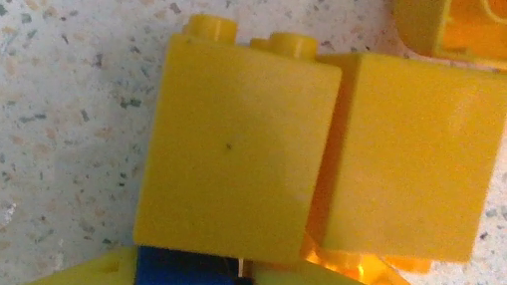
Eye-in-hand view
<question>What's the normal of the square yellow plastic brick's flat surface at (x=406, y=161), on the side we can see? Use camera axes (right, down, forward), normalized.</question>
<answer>[0.24, 0.18, -0.95]</answer>
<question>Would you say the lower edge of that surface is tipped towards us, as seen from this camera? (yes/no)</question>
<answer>no</answer>
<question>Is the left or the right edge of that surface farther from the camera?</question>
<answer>the right edge</answer>
